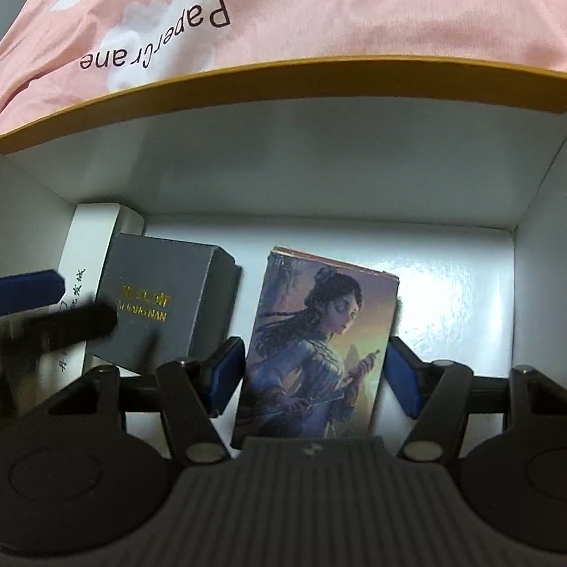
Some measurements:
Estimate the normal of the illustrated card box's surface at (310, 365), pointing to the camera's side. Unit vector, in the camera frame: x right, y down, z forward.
(-0.14, -0.08, -0.99)
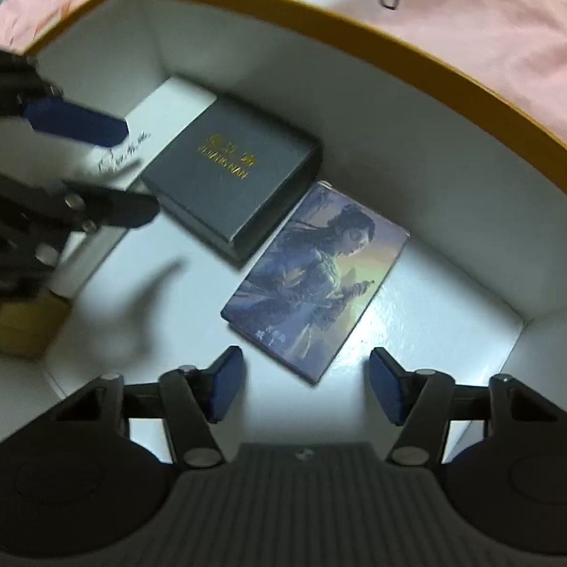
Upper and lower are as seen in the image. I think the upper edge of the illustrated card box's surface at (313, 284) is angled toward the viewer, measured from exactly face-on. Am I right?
No
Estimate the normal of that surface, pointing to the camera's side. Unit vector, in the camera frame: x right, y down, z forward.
(-0.07, -0.25, -0.96)
